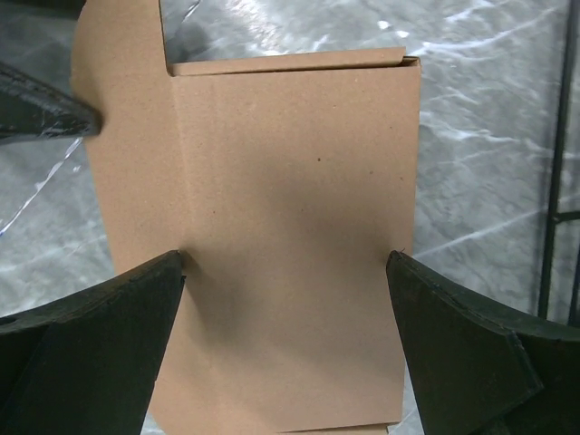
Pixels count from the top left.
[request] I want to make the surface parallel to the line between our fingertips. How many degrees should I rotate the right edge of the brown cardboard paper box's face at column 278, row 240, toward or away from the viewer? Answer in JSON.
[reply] {"turn": "toward", "degrees": 1}
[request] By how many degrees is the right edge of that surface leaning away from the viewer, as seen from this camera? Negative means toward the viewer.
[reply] -2
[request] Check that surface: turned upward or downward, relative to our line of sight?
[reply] down
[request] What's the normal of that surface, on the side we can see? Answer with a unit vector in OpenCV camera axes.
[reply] x=0.00, y=0.31, z=-0.95
